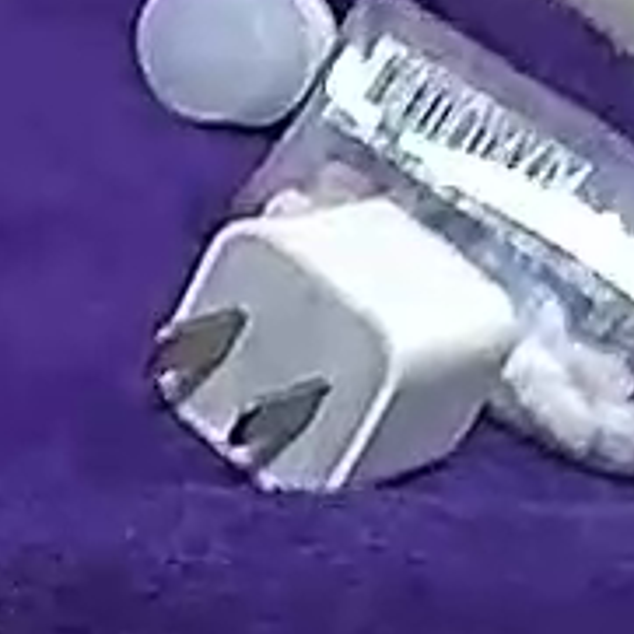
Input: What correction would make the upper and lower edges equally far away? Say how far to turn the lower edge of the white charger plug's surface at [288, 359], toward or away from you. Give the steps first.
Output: Normal (right, down, forward): [-0.43, 0.08, -0.90]
Result: Turn it 6° toward me.
